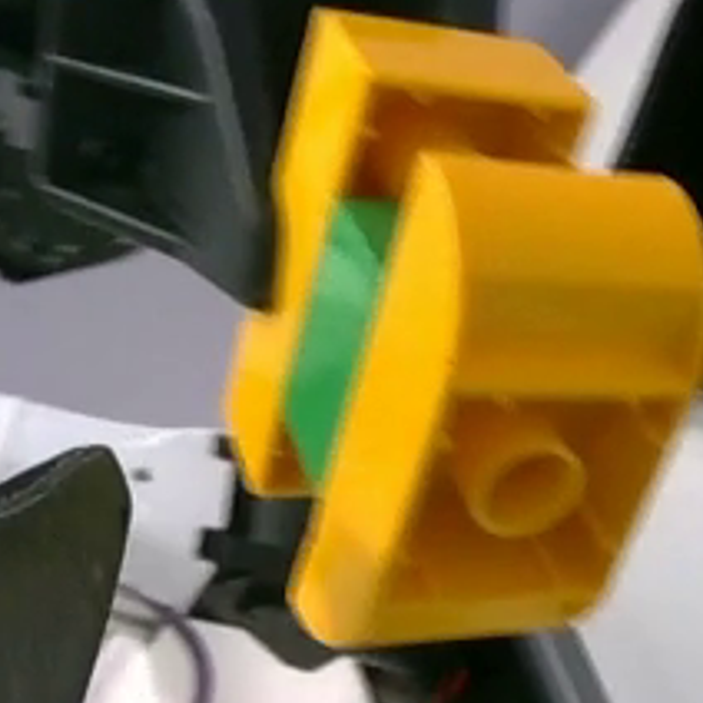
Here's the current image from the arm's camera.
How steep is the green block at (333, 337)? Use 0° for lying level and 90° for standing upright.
19°
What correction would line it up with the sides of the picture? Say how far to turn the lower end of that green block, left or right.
turn it right by 14°
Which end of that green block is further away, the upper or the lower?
the lower end
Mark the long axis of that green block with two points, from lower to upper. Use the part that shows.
(297, 478) and (369, 196)
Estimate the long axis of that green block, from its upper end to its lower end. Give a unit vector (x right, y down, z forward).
[-0.23, 0.88, 0.42]
